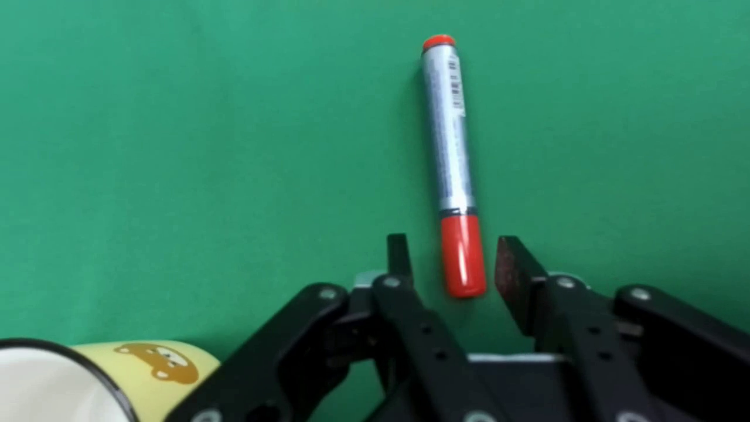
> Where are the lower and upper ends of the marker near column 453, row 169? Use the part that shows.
column 466, row 297 and column 438, row 34
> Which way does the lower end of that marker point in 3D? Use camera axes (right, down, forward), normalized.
(0.07, 0.98, -0.17)
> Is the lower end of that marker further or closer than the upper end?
closer
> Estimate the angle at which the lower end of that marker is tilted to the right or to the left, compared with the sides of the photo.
6° to the right
